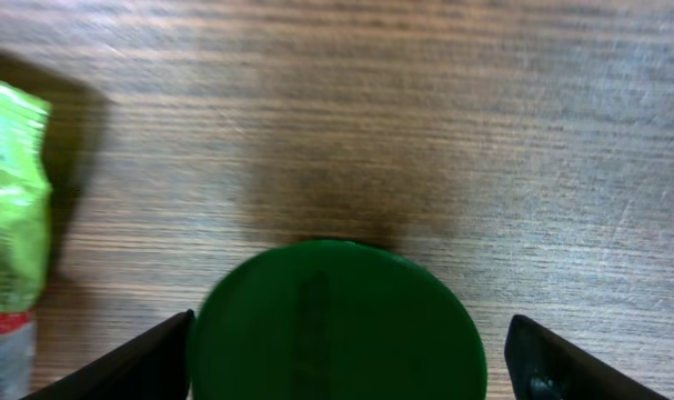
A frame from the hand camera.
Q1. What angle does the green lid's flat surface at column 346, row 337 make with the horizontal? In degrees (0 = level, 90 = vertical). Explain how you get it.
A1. Normal (right, down, forward): [-0.02, -0.09, -1.00]
Up: [-0.05, 0.48, -0.87]
Result: 34 degrees

